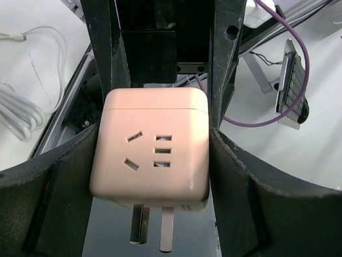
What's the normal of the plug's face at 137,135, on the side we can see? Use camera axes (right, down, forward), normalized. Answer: x=-0.10, y=-0.42, z=-0.90
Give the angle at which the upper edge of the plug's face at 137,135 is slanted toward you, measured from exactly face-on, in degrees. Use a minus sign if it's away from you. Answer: -24
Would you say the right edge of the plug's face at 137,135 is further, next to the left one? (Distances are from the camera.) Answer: No
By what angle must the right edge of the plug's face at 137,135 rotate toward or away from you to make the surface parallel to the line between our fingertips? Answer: Turn it away from me by 7°
